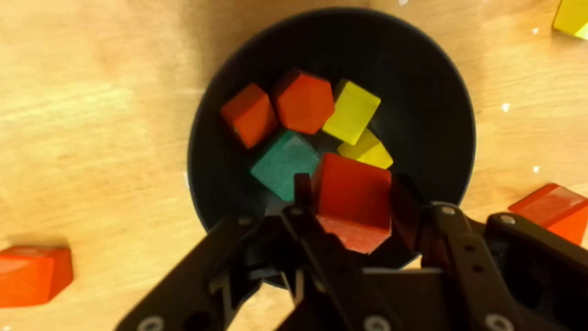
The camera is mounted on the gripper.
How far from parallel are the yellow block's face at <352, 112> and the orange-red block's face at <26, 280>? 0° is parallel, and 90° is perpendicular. 30°.
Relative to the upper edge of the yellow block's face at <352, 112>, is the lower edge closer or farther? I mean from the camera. Farther.
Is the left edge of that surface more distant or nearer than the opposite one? Nearer.
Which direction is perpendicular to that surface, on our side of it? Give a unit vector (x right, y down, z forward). x=0.10, y=0.34, z=-0.94
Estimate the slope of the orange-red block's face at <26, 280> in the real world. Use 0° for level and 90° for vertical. 29°.
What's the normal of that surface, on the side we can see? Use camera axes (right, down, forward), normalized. x=0.22, y=-0.17, z=-0.96
